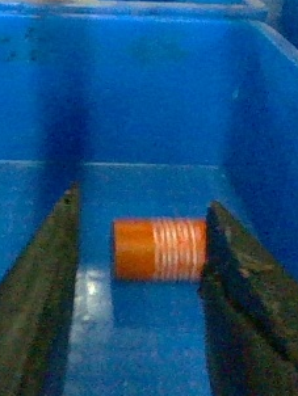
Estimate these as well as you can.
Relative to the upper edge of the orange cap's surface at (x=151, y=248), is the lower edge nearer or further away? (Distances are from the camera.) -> Nearer
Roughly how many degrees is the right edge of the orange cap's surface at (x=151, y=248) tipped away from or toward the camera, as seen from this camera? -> Away by 16 degrees
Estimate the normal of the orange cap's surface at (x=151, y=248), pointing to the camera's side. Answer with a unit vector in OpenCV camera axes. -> [0.26, -0.37, -0.90]
